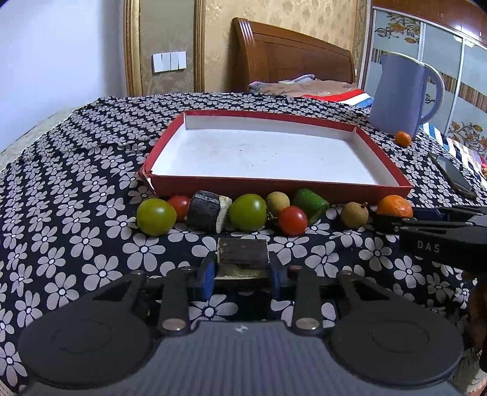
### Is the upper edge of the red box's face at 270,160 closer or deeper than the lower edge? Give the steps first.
Normal (right, down, forward): (0.06, -0.75, -0.66)
Result: Deeper

